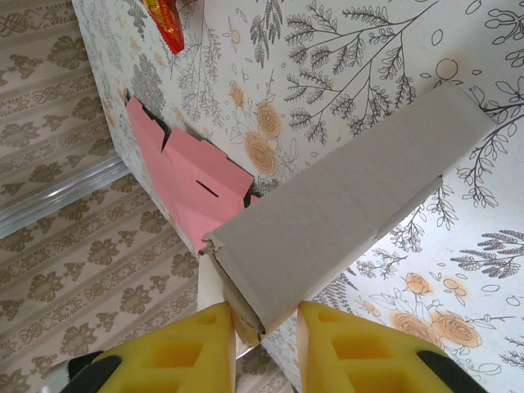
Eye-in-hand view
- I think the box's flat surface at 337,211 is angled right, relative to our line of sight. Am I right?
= Yes.
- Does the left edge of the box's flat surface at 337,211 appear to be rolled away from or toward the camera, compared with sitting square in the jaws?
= Toward the camera.
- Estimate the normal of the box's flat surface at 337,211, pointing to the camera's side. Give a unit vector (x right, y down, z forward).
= x=0.20, y=-0.43, z=-0.88
